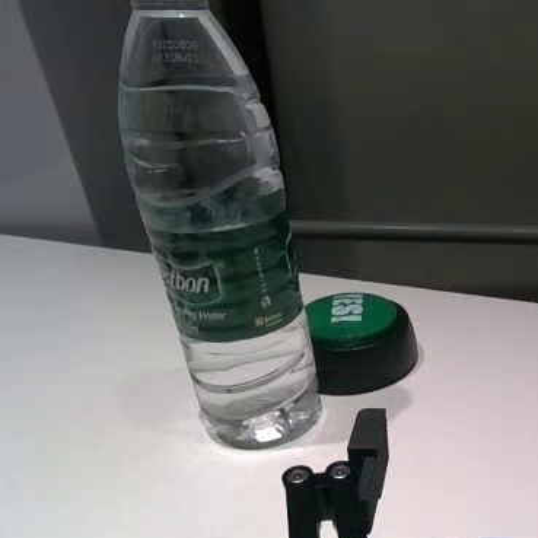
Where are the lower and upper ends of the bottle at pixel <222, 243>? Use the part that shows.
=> <272, 445> and <163, 0>
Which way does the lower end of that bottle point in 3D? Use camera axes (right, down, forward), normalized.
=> [0.17, 0.93, 0.33]
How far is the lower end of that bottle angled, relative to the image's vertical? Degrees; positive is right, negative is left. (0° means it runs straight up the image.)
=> 14
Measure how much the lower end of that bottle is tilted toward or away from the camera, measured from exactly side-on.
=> 18° away from the camera
